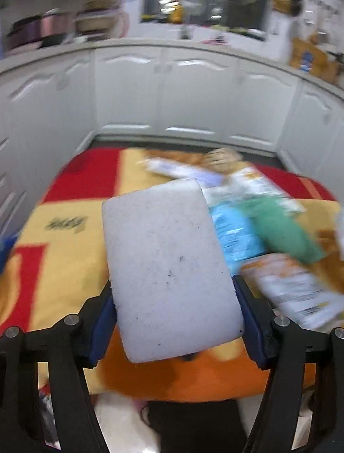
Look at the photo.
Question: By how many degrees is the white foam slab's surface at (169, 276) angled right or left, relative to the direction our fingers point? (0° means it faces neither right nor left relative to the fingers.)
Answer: Left by 4°.

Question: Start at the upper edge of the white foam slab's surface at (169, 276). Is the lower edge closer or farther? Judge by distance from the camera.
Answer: Closer.

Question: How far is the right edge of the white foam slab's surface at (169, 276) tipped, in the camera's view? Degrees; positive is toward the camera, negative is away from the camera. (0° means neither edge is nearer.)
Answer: 4

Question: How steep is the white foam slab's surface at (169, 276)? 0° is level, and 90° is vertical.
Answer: 18°.

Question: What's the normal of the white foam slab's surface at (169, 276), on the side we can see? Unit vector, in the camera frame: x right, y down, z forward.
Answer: [-0.06, -0.42, -0.91]

